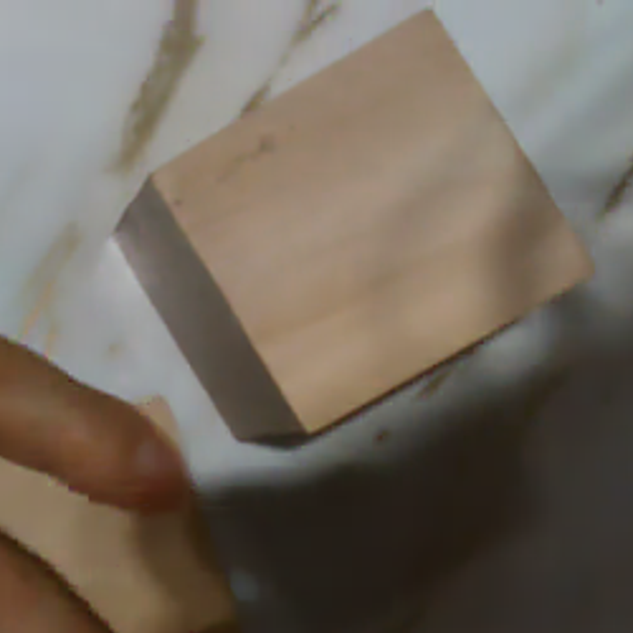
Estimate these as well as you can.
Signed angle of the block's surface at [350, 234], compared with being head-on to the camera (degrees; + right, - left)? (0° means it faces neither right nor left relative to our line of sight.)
17
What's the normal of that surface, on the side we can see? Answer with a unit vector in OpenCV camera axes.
(0.27, -0.11, -0.96)
